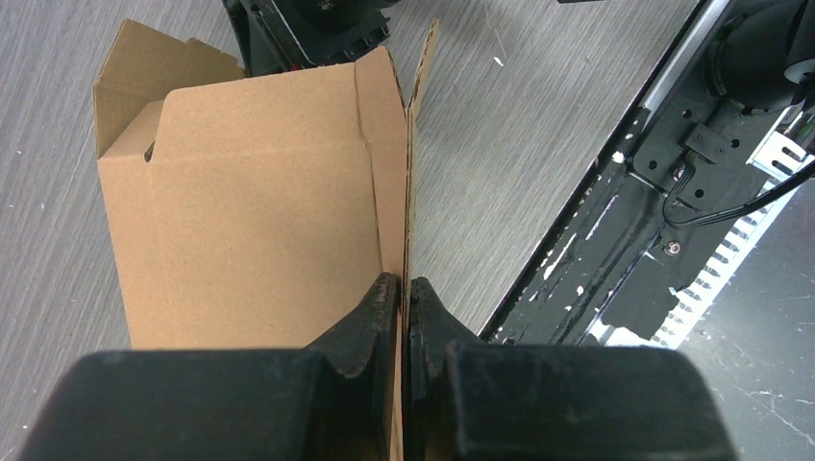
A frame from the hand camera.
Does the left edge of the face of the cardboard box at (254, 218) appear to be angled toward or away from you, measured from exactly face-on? Away.
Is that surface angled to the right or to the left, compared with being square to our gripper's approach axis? Left.
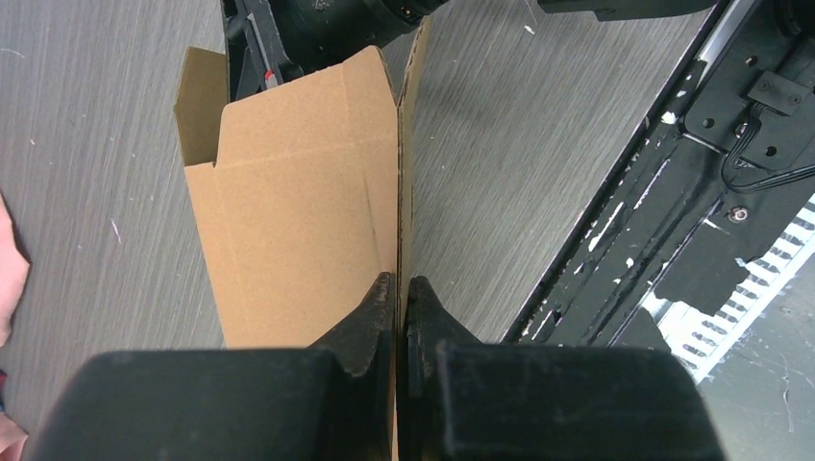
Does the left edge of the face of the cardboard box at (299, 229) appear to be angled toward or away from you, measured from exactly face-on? Away.
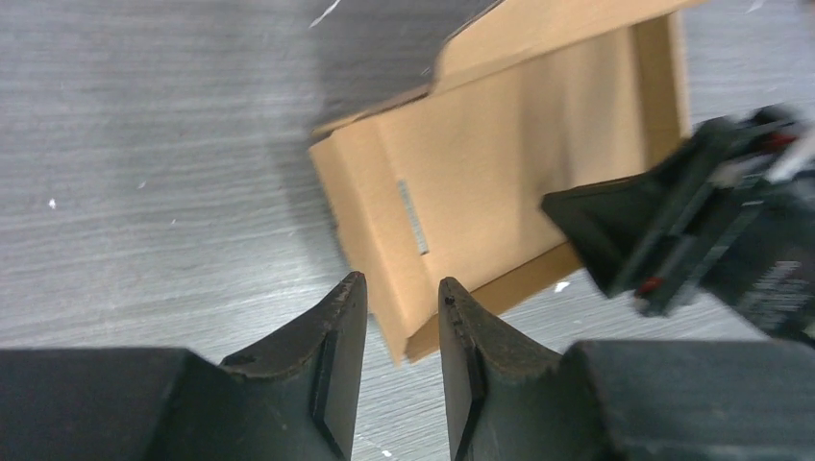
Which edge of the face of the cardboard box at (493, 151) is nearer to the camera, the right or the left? Left.
